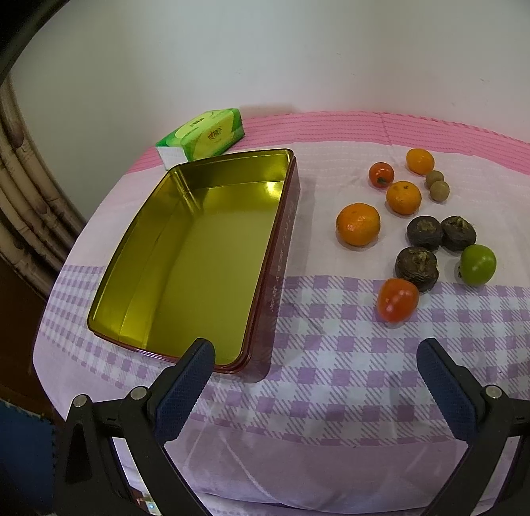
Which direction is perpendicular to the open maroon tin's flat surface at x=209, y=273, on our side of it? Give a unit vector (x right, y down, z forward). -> [-0.24, -0.58, -0.78]
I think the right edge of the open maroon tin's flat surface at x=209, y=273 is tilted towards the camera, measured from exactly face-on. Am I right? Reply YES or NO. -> YES
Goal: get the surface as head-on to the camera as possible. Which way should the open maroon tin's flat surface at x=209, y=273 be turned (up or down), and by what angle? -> Turn it down by 35°.
